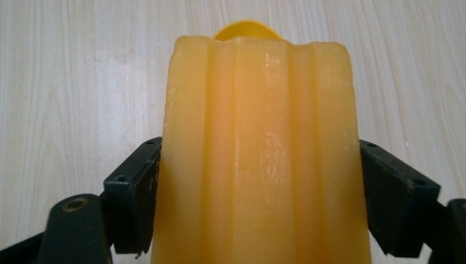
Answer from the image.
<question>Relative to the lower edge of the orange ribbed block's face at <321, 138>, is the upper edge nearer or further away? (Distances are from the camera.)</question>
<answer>further away</answer>
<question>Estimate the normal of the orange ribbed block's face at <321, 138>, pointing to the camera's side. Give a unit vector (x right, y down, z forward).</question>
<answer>[0.01, -0.18, -0.98]</answer>
